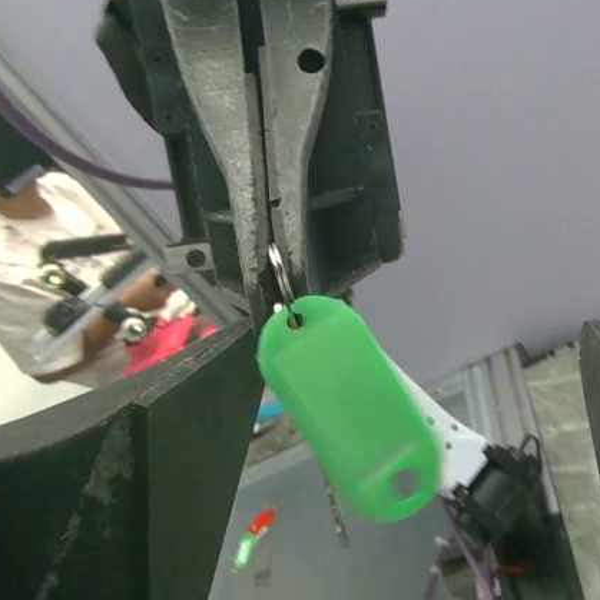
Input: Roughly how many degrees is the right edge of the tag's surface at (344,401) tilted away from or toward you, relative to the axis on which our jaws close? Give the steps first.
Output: Normal (right, down, forward): x=0.06, y=-0.09, z=-0.99
Line between the fingertips: x=0.97, y=0.01, z=-0.23
Result: 17° away
